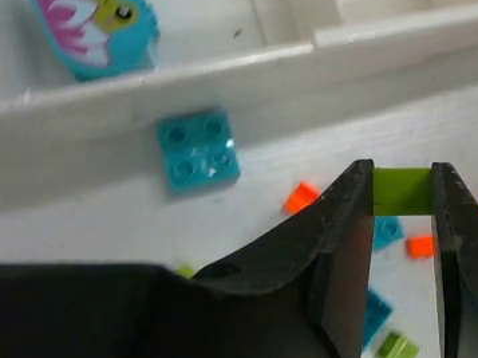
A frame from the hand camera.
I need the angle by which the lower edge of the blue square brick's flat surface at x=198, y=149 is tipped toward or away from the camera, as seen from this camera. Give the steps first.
Normal (right, down, forward): (0.03, -0.11, -0.99)
Result: 9° toward

